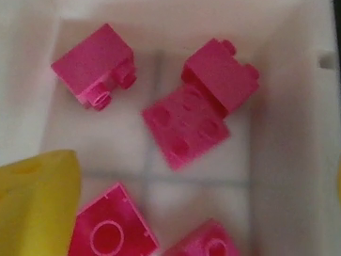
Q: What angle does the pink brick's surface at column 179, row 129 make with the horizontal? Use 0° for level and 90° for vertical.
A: 7 degrees
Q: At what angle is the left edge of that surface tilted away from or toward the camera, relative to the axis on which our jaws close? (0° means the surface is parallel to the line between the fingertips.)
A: 2 degrees toward the camera
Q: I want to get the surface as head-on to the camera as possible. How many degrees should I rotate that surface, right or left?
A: turn it 1 degree right
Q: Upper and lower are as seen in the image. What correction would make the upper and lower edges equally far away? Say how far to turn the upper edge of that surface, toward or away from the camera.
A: turn it 10 degrees toward the camera
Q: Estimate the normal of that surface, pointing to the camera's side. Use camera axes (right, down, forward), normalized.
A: (-0.05, -0.18, -0.98)
